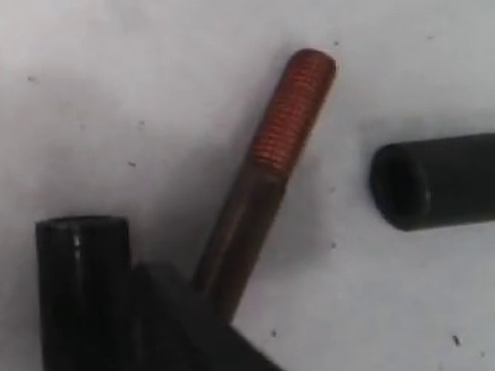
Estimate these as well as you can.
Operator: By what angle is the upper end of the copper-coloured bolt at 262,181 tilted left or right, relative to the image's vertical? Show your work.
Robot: Ends: upper 319,52; lower 206,309
Result: right by 24 deg
